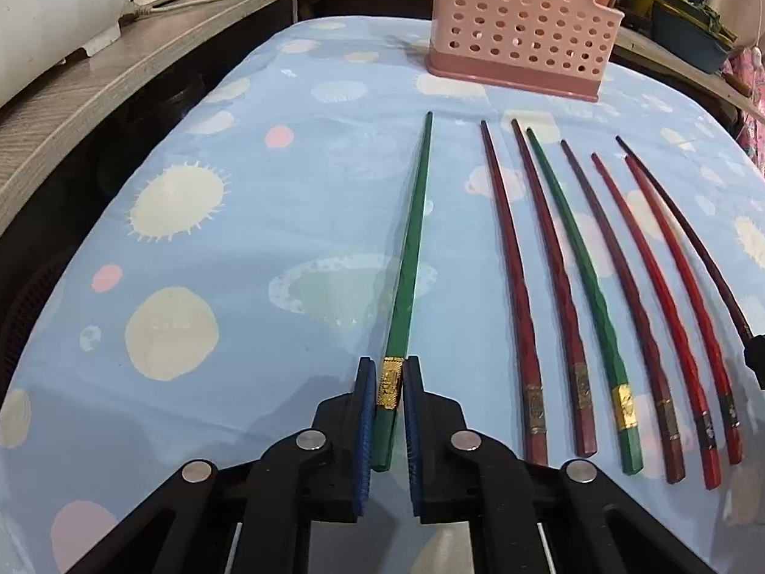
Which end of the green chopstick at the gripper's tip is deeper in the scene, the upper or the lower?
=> The upper end.
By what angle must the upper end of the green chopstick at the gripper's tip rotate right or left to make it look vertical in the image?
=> Turn it left by 9°.
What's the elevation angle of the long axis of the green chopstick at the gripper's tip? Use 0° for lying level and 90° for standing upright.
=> 4°.
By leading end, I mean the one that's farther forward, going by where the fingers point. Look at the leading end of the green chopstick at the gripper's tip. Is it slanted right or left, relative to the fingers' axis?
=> Right.
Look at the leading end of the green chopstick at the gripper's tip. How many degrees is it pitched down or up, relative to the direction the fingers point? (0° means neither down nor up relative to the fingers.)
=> Up by 34°.
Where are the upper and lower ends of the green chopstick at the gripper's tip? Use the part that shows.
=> (430, 112) and (376, 471)
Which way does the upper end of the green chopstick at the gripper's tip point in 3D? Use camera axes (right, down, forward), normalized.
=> x=0.15, y=-0.77, z=0.62
